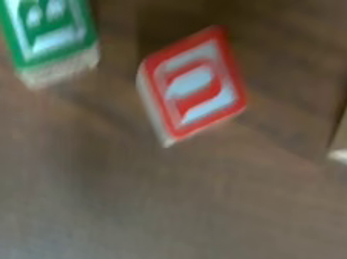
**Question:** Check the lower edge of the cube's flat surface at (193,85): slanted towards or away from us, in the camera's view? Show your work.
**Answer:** Normal (right, down, forward): (0.08, -0.08, -0.99)
Result: towards us

